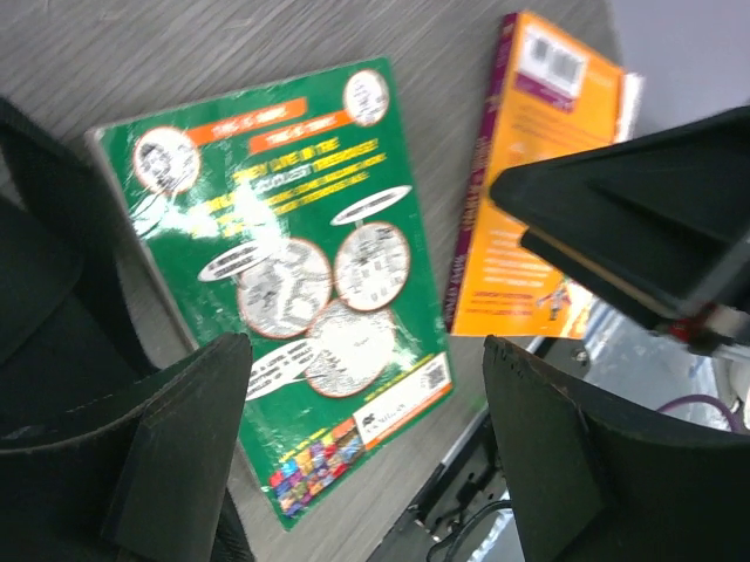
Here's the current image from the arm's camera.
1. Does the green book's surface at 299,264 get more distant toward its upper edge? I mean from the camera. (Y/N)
N
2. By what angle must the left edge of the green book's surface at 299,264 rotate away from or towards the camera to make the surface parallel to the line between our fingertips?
turn it 37° away from the camera
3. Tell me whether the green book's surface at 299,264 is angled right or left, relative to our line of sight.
right
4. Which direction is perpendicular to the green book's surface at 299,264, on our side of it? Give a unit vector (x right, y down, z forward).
[0.61, 0.22, -0.76]
